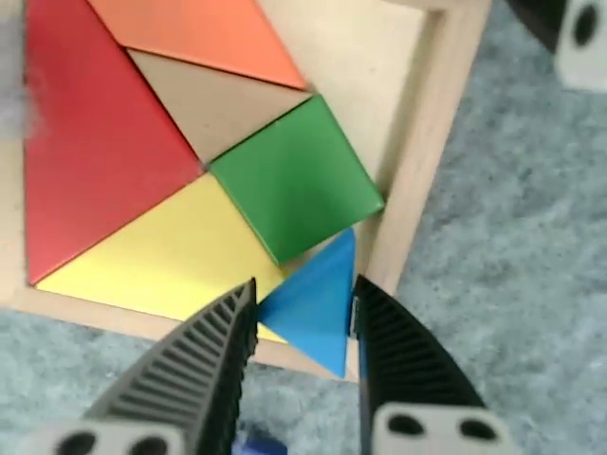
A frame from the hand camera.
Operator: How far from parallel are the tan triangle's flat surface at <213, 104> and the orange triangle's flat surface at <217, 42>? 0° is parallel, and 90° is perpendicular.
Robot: 1°
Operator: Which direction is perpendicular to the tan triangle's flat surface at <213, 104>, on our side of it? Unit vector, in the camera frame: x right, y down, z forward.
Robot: (-0.05, 0.36, -0.93)
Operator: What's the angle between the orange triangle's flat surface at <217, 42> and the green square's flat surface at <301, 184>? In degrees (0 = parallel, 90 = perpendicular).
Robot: 1°
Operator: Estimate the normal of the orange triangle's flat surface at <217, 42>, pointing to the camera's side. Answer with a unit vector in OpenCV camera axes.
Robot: (-0.03, 0.35, -0.94)
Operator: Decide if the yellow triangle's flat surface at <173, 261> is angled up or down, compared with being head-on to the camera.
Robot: Down
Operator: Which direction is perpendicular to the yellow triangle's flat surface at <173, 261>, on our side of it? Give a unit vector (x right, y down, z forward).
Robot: (-0.06, 0.37, -0.93)
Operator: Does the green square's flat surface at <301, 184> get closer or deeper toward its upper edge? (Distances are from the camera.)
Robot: Closer
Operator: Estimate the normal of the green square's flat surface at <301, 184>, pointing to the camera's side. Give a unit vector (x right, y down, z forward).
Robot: (-0.04, 0.35, -0.93)
